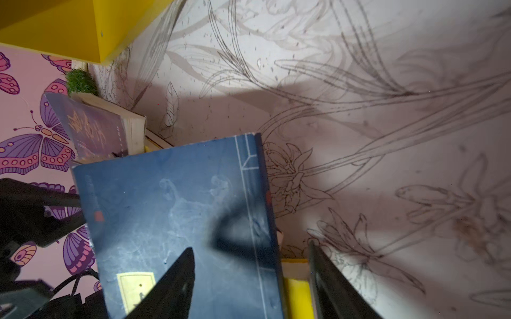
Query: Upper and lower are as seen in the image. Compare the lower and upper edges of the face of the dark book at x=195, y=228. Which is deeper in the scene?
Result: lower
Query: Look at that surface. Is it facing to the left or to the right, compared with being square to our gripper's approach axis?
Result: left
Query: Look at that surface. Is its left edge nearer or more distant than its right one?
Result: more distant
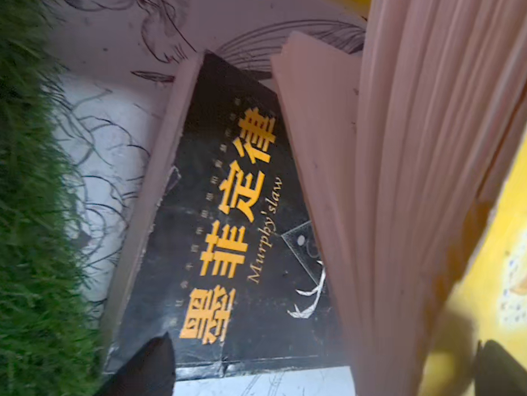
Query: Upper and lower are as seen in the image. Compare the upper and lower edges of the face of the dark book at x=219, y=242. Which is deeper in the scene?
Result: lower
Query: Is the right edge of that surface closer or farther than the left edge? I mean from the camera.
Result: farther
